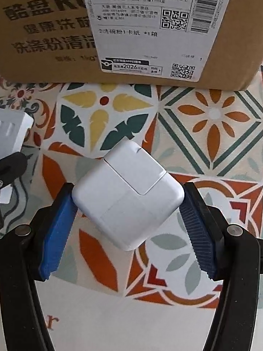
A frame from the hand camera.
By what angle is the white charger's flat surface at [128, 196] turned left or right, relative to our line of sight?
3° left
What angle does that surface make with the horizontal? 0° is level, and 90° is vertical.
9°
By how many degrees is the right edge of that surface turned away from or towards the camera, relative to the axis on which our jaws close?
4° towards
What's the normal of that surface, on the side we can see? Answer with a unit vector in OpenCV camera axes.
x=-0.04, y=-0.05, z=-1.00
